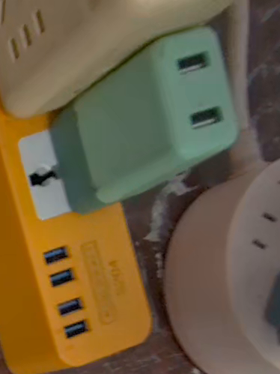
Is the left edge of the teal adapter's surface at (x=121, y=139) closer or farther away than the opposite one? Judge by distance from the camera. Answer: farther away
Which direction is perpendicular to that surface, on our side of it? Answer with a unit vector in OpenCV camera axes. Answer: [-0.62, 0.13, -0.77]
